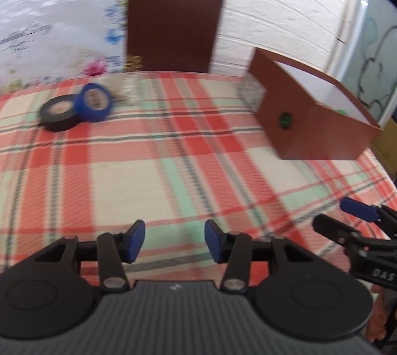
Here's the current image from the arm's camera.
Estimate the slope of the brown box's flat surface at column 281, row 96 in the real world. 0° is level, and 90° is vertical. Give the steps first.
Normal (right, down, forward): x=-0.95, y=0.05, z=-0.32
Up: x=0.23, y=-0.64, z=-0.74
Result: 89°.

